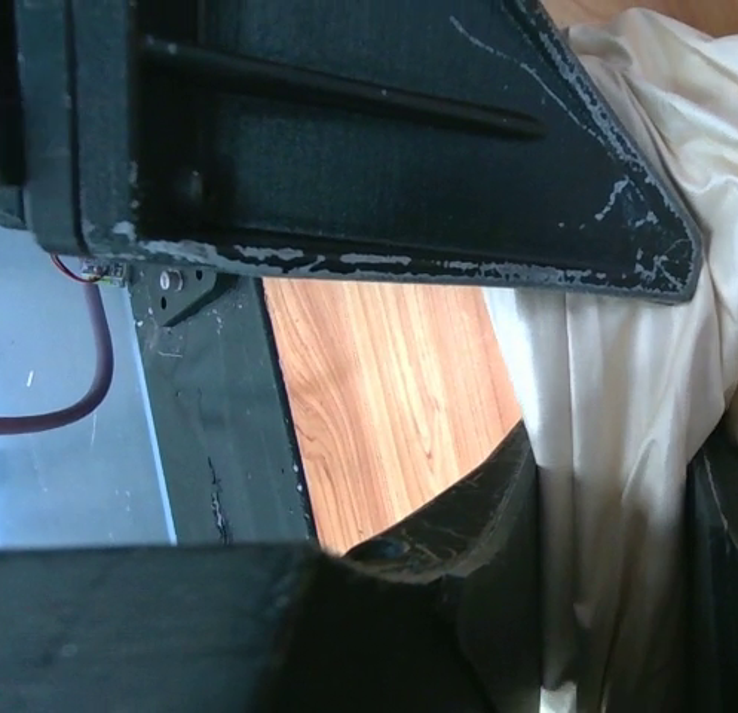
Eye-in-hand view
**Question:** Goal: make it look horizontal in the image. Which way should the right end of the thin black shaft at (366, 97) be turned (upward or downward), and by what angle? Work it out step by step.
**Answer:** Ends: right (545, 130); left (143, 56)
Result: turn it 10° up

